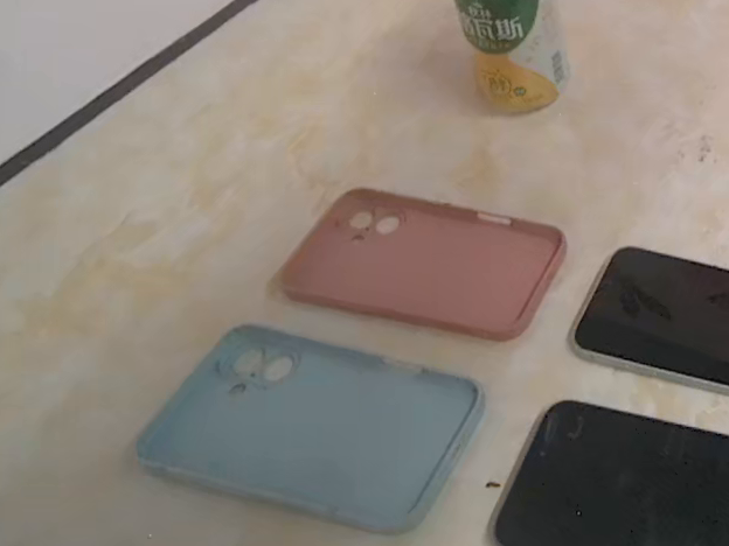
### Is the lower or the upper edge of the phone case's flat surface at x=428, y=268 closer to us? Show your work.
Normal (right, down, forward): x=-0.28, y=-0.63, z=-0.72
Result: The lower edge

